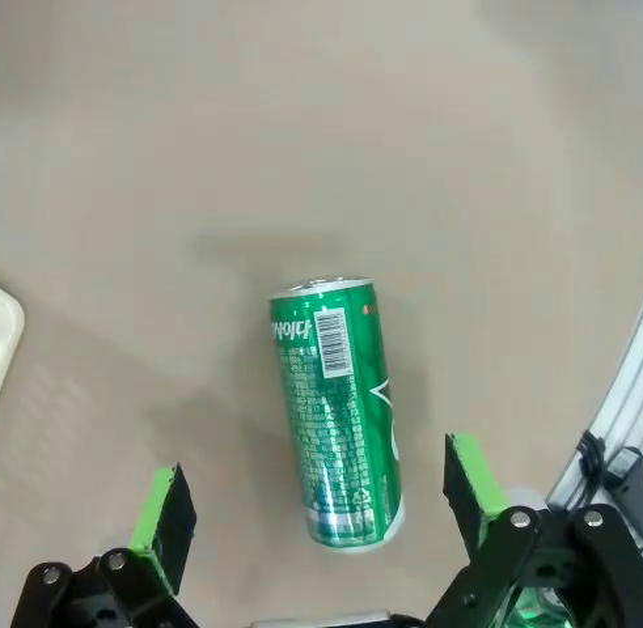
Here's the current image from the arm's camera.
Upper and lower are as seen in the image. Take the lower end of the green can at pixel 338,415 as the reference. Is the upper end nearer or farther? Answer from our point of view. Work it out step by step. Ends: upper 316,279; lower 358,551
Axis, lower to upper (right, down, forward): x=-0.16, y=-0.98, z=-0.11
Result: Nearer
